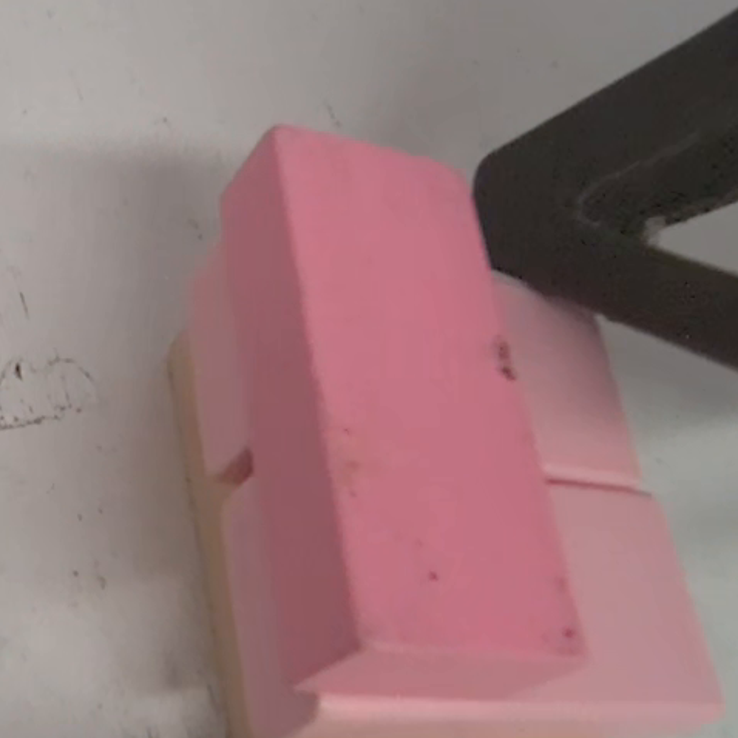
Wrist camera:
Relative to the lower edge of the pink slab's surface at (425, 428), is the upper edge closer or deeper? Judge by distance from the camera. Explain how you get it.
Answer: Normal (right, down, forward): (0.56, -0.47, -0.68)
Result: deeper
